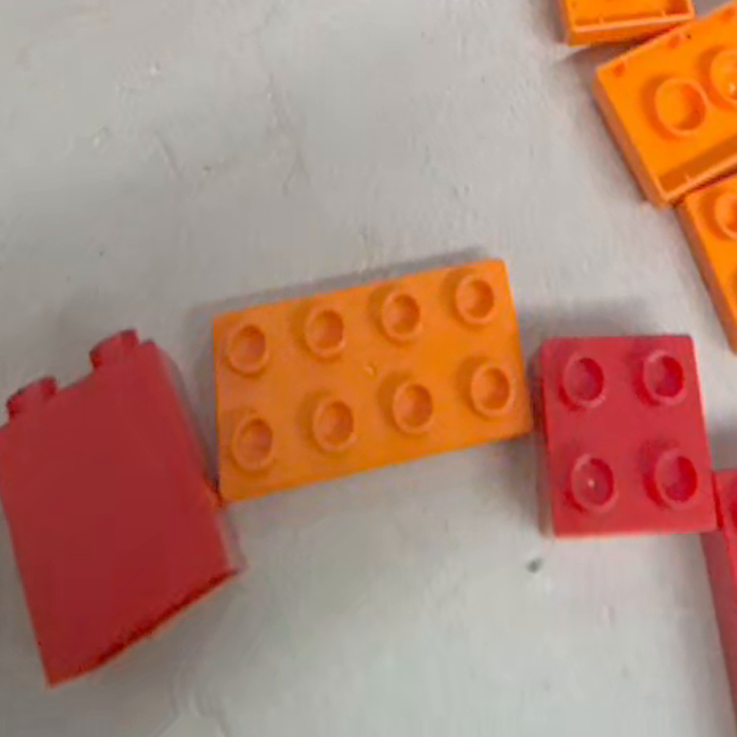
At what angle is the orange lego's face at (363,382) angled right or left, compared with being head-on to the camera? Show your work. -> Normal (right, down, forward): [-0.02, -0.14, -0.99]
Result: Left by 2°
